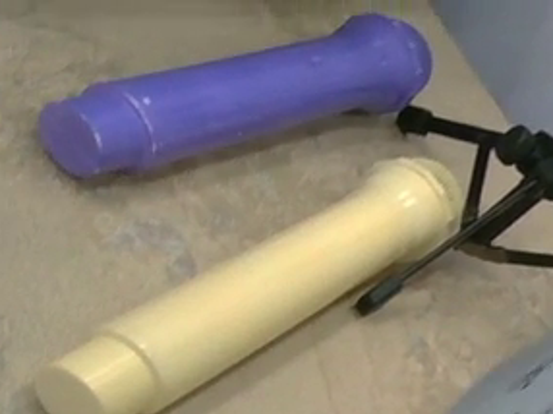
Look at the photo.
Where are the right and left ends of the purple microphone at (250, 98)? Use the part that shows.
(430, 54) and (45, 147)
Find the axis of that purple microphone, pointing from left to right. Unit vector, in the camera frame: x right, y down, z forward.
x=0.59, y=-0.29, z=0.75
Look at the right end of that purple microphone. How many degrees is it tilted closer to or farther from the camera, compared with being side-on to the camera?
farther from the camera by 53°
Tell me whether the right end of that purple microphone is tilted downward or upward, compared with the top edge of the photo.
upward
